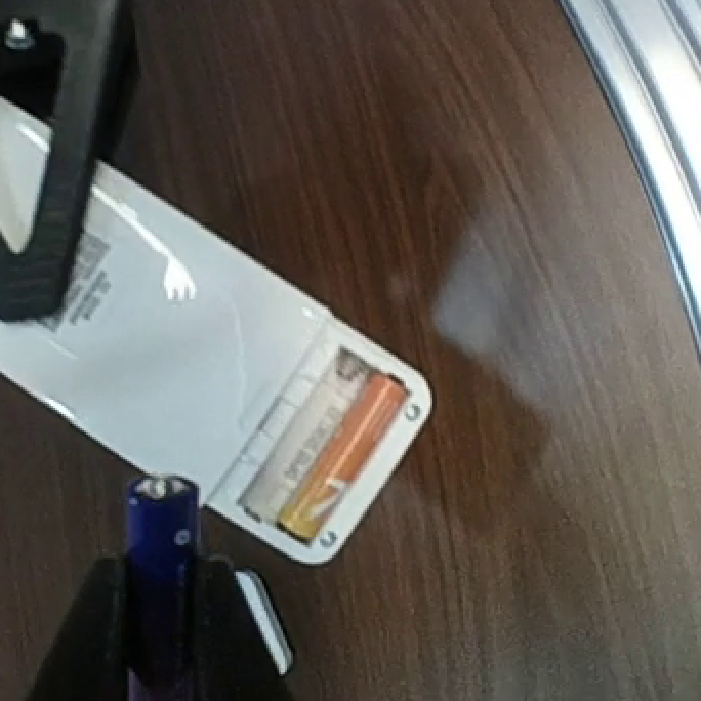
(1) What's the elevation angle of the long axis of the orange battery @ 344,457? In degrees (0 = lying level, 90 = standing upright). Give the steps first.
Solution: Ends: lower 292,534; upper 392,377
Axis, upper to lower (right, down, forward): [-0.51, 0.85, -0.11]
Up: [-0.30, -0.08, -0.95]
Result: 11°
